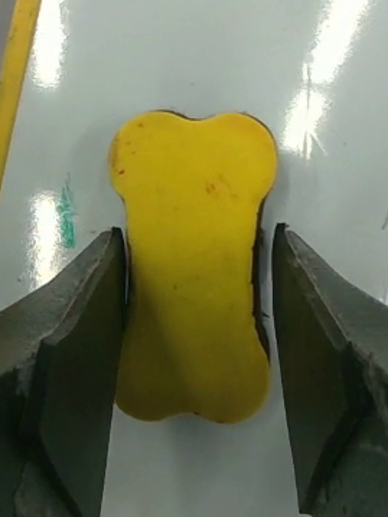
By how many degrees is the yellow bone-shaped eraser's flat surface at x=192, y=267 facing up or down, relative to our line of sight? 7 degrees down.
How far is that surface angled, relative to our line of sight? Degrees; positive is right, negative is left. -3
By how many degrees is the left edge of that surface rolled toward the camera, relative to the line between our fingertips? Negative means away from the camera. -1
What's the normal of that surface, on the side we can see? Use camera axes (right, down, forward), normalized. (-0.04, 0.11, -0.99)
